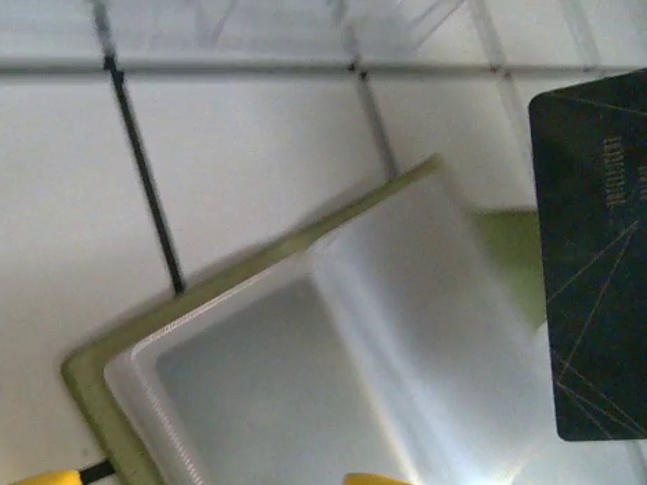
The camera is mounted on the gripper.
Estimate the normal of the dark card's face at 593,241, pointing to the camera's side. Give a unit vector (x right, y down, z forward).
x=-0.29, y=0.13, z=-0.95
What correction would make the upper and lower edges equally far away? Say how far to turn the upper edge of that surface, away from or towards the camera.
Turn it 8° away from the camera
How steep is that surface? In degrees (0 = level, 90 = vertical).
64°
